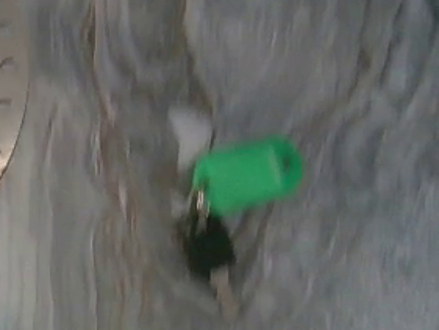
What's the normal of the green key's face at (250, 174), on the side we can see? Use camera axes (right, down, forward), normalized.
[0.62, -0.16, -0.77]
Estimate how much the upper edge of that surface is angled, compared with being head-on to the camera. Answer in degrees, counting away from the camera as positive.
11
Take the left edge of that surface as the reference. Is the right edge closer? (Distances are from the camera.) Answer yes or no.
No
